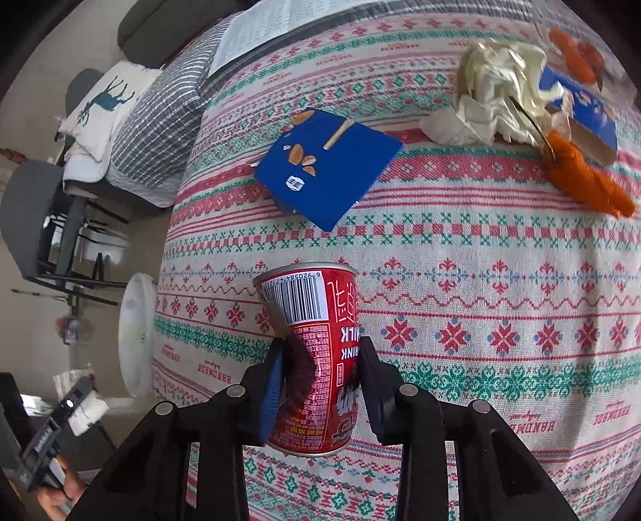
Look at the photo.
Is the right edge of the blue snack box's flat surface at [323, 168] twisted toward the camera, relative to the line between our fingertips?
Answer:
Yes
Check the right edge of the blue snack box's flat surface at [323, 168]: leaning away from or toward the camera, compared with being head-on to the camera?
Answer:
Toward
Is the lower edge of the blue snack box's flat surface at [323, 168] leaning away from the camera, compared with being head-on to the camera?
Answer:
No
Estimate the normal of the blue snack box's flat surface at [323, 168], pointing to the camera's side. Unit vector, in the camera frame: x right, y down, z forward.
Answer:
x=-0.43, y=-0.22, z=-0.88
